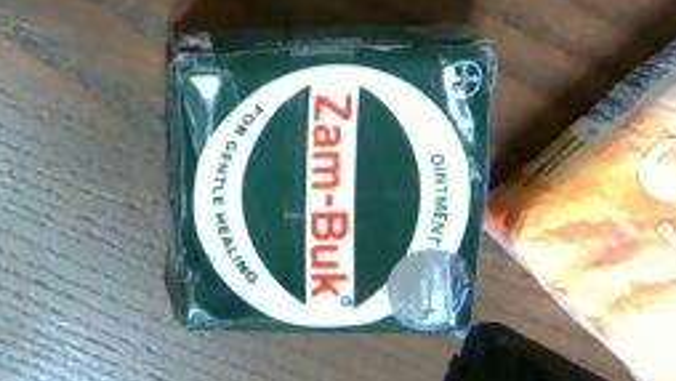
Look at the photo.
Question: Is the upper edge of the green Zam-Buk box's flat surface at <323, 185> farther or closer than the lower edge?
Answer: Closer.

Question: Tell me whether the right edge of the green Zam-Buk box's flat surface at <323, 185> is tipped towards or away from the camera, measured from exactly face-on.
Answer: Away from the camera.

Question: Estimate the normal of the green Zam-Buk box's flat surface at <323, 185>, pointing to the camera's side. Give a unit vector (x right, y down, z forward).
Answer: (0.22, 0.30, -0.93)

